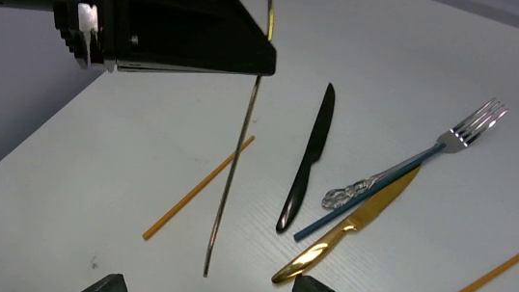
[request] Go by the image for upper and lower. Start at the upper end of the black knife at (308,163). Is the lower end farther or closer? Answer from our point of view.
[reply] Closer
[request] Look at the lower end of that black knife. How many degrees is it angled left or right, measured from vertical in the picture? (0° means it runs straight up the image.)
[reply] 20 degrees left
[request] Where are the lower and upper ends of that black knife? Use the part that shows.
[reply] (281,234) and (336,85)
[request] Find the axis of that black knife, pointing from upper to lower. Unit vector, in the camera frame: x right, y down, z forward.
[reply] (-0.33, 0.78, -0.53)
